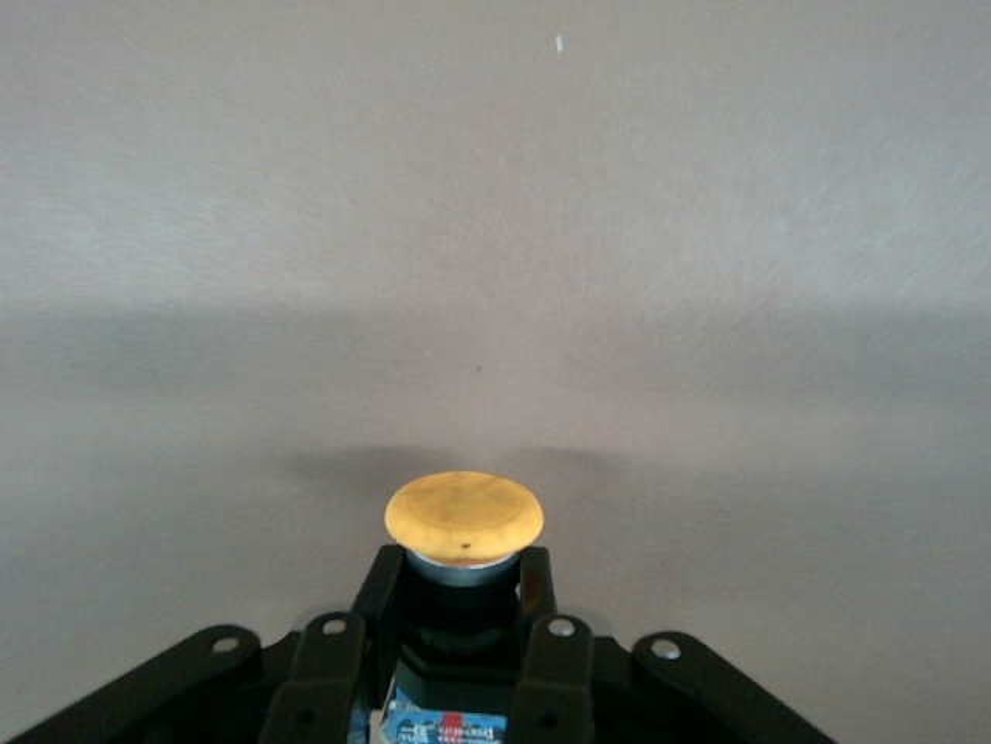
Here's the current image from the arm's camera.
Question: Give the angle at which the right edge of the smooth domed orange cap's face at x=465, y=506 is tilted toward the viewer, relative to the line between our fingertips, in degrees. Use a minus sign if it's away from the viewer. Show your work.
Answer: Normal (right, down, forward): [0.03, -0.95, -0.32]
Line between the fingertips: [1.00, -0.02, -0.01]
Result: -3

